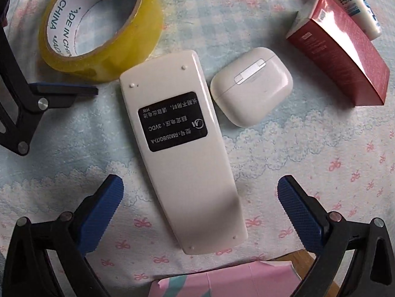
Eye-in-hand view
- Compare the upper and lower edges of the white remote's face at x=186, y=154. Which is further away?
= lower
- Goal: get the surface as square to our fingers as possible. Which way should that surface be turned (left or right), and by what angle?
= turn it 1 degree left
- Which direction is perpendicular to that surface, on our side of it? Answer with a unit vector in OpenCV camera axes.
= [0.01, 0.22, -0.98]
